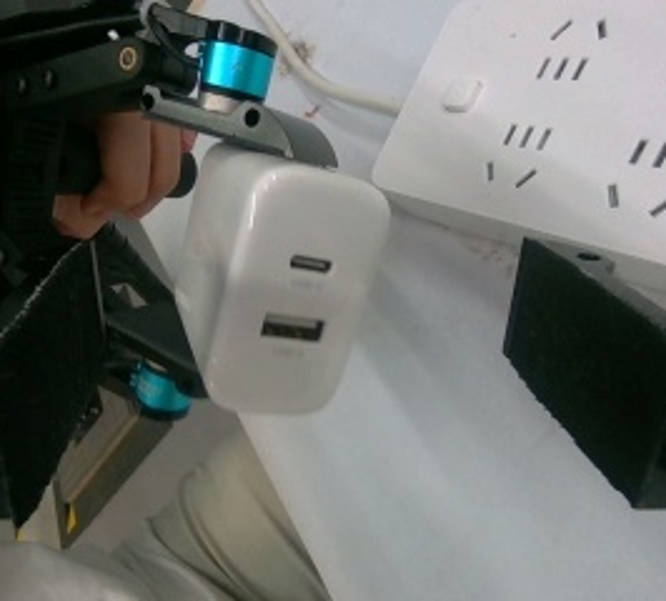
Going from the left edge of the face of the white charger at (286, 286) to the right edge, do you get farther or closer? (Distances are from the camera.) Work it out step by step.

Normal (right, down, forward): (0.26, 0.32, -0.91)
Result: farther

